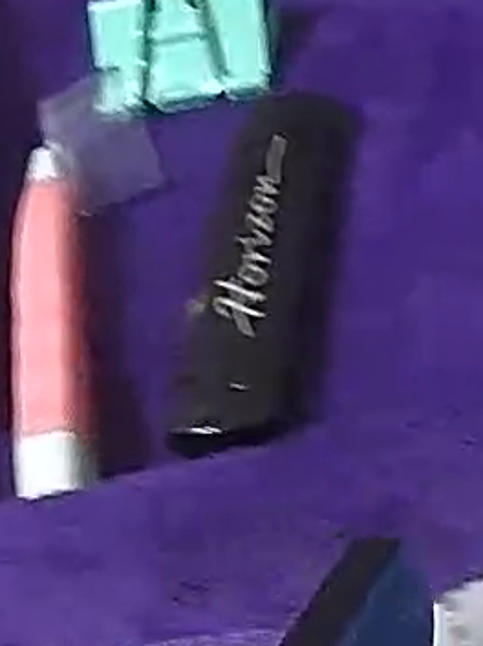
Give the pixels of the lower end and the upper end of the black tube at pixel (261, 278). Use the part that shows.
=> (229, 467) and (303, 92)
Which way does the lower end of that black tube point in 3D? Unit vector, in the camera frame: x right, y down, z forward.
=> (-0.17, 0.83, -0.54)
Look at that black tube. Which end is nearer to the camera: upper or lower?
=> lower
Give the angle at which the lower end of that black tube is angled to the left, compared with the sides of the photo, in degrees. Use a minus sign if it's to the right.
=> 11
